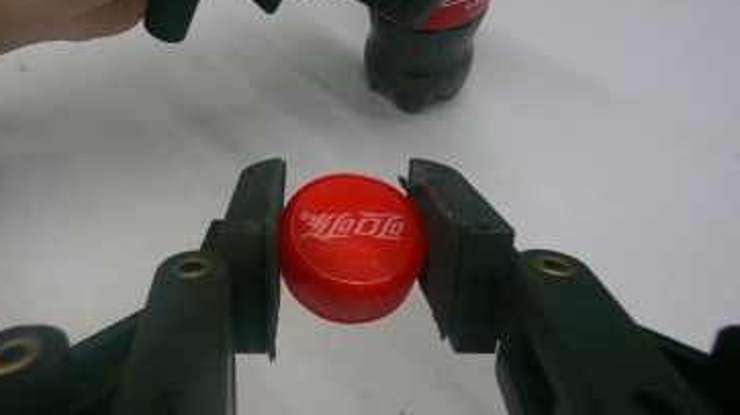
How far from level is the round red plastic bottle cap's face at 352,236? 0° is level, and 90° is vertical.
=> 9°
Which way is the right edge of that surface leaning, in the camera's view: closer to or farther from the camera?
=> Farther
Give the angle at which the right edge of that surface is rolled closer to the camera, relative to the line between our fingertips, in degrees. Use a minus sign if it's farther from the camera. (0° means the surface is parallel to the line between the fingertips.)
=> -2
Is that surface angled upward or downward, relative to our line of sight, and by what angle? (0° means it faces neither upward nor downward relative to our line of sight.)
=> Up by 31°
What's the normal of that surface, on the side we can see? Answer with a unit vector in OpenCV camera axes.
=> (0.15, -0.56, -0.81)
